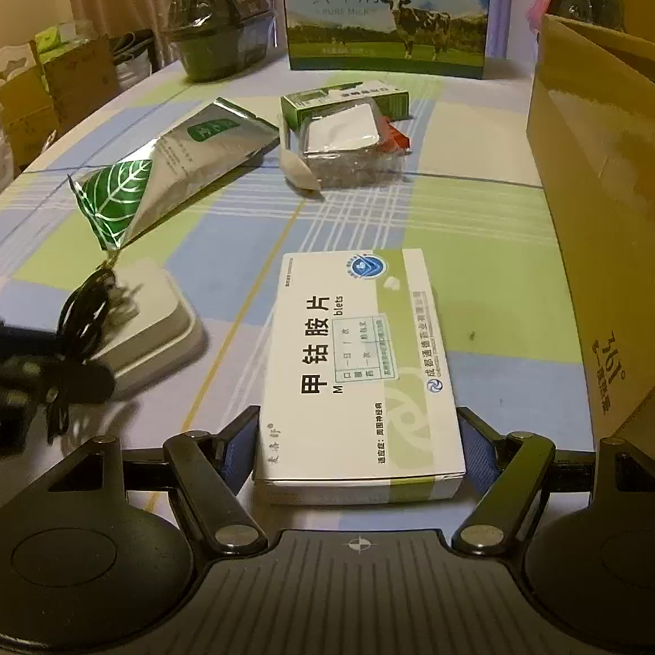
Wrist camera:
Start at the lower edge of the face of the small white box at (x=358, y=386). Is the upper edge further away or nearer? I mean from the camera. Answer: further away
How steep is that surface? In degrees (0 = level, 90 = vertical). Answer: 1 degree
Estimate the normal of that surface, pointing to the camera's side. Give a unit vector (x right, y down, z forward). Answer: (-0.08, -0.65, -0.75)
